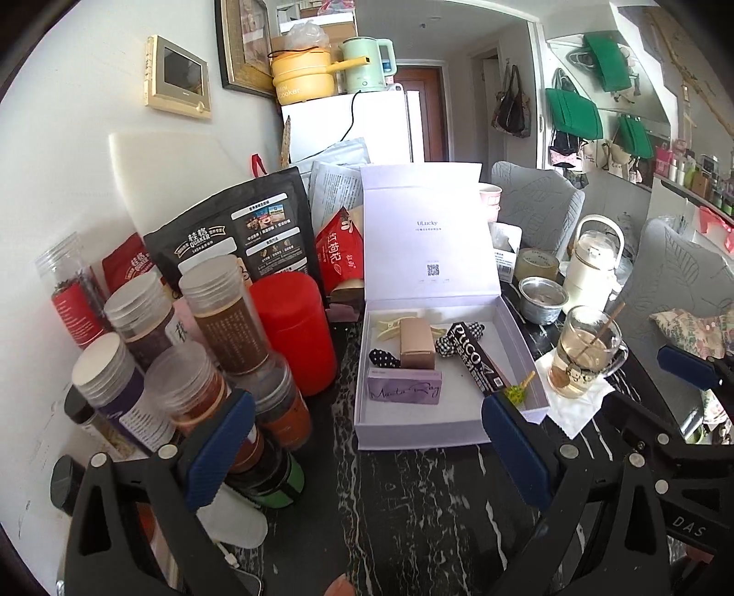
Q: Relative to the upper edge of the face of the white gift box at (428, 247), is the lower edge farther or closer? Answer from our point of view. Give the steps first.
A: Normal (right, down, forward): x=-0.11, y=-0.29, z=-0.95
Result: closer
